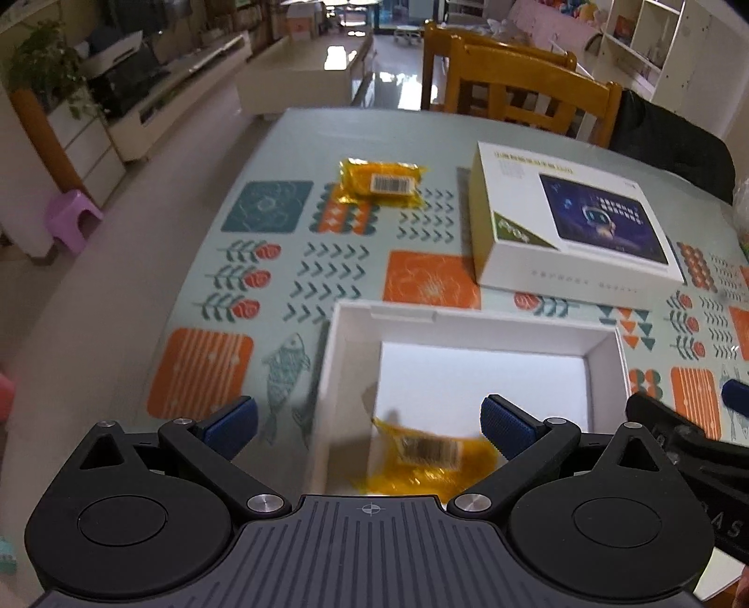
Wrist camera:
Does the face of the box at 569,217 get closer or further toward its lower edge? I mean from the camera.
Closer.
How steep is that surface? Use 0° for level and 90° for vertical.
0 deg.
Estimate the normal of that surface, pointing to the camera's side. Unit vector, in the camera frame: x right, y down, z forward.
[-0.01, -0.53, -0.85]
